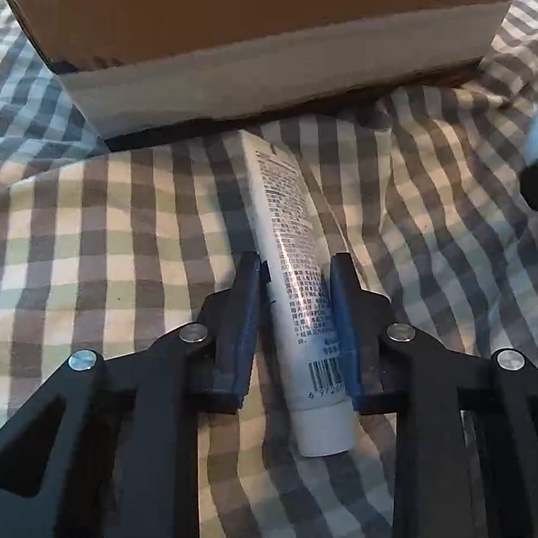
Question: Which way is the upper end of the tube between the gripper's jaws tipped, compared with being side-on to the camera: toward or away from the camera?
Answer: away from the camera

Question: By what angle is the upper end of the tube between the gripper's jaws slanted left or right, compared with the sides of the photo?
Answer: 10° left

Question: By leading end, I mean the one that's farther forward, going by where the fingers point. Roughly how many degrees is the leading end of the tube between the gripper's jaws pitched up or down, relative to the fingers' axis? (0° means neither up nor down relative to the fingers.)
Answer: 41° up

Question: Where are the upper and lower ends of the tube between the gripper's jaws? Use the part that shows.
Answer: (268,127) and (327,455)

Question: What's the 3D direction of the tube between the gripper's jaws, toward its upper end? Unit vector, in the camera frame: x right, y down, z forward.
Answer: [-0.14, -0.94, 0.32]

